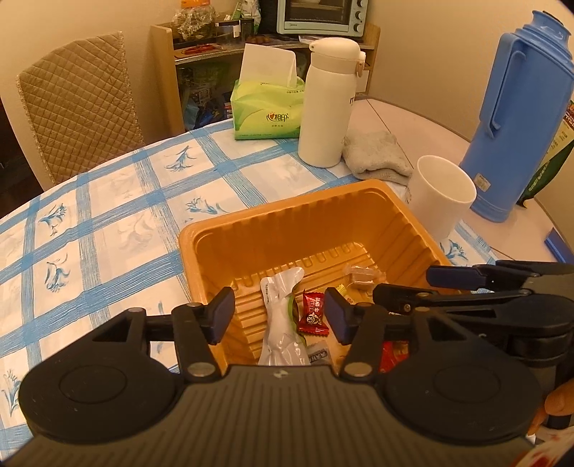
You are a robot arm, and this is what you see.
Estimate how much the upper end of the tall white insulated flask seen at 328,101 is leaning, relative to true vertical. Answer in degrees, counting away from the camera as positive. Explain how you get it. Ends: upper 339,37; lower 316,166
Axis, lower to upper (right, down, forward): [0.09, -0.64, -0.76]
Up: [0.07, -0.63, -0.78]
Result: 1
